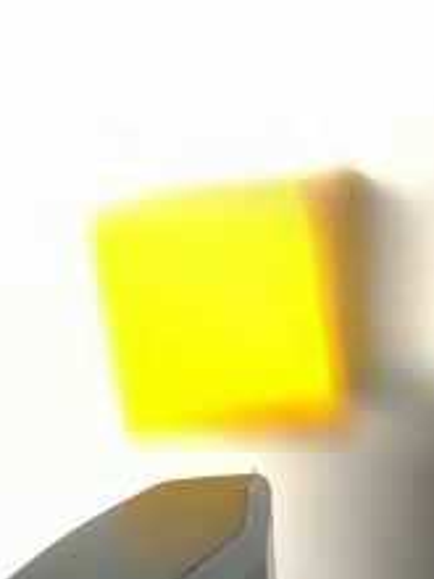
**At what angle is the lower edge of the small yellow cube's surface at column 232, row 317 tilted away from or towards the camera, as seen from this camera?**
15° away

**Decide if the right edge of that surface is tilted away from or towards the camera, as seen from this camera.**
Towards

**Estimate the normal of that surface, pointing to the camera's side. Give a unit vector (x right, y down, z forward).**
x=-0.24, y=0.23, z=-0.94

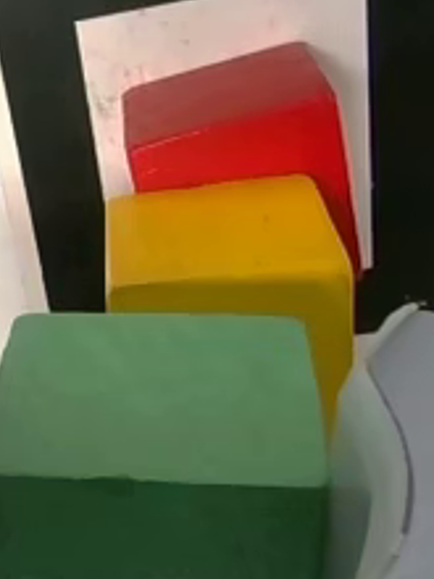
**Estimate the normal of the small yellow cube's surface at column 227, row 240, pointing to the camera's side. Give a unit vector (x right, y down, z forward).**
x=-0.08, y=-0.87, z=-0.49

